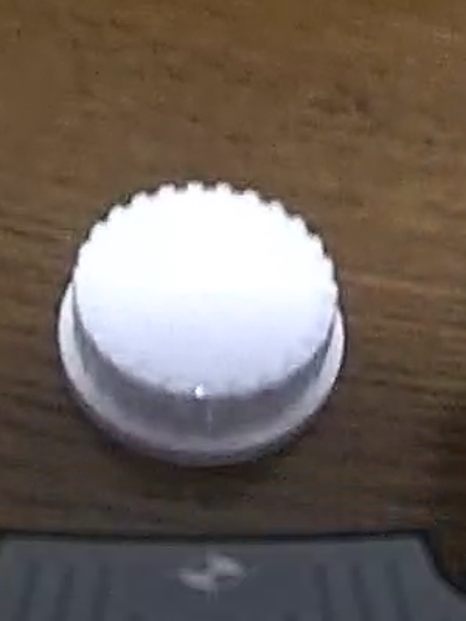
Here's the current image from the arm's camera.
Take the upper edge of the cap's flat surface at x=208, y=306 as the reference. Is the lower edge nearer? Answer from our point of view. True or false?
true

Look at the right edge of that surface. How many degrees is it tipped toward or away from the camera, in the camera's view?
away from the camera by 5 degrees

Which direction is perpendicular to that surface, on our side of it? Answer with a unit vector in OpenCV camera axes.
(0.09, -0.55, -0.83)

